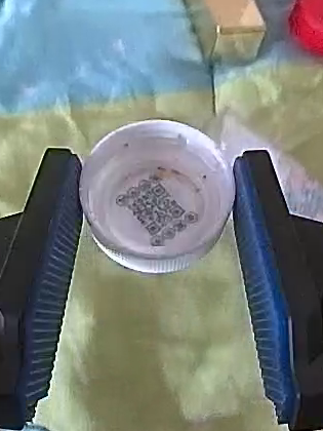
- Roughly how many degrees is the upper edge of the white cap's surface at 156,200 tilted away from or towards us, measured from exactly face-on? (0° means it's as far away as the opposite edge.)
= Away from us by 11 degrees
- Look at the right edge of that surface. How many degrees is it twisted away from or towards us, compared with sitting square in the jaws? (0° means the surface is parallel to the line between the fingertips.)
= Away from us by 3 degrees
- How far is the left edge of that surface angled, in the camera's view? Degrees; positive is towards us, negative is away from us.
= 3
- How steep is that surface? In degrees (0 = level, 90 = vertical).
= 18 degrees
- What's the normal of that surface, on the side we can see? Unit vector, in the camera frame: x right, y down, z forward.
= x=0.06, y=-0.17, z=-0.98
